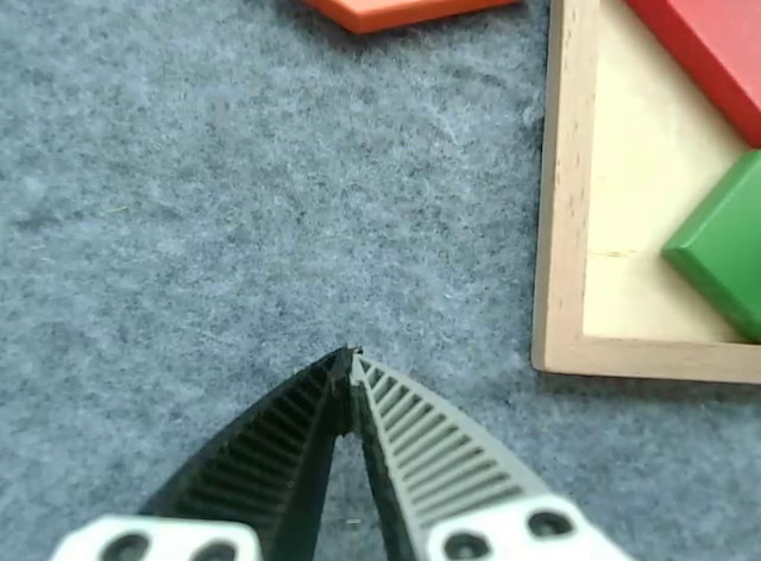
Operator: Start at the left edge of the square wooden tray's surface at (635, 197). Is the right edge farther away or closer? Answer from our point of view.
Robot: Farther away
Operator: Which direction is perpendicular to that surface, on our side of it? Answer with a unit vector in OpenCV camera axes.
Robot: x=0.09, y=-0.06, z=-0.99
